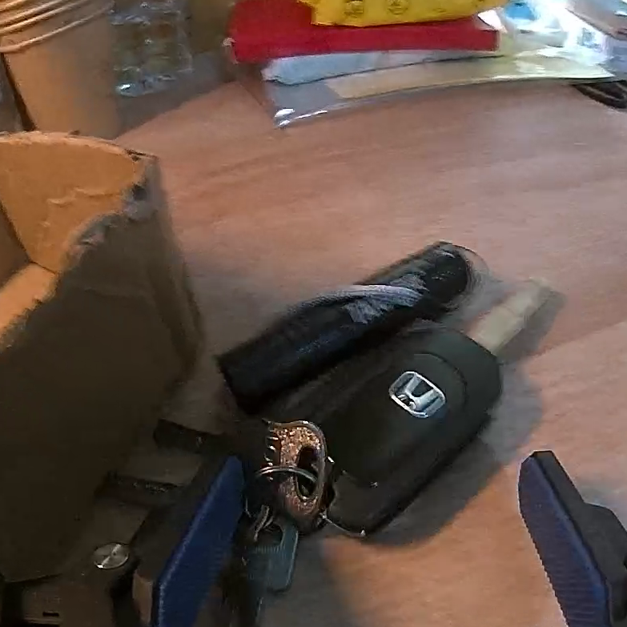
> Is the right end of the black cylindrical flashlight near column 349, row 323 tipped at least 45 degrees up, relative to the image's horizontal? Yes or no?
no
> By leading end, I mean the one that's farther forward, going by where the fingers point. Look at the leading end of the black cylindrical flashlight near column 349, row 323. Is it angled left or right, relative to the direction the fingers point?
right
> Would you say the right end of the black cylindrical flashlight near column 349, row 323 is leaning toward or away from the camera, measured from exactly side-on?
away
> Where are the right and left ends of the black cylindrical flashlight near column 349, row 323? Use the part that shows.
column 472, row 258 and column 227, row 388
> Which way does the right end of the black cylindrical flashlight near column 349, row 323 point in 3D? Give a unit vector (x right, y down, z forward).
(0.87, -0.44, 0.24)
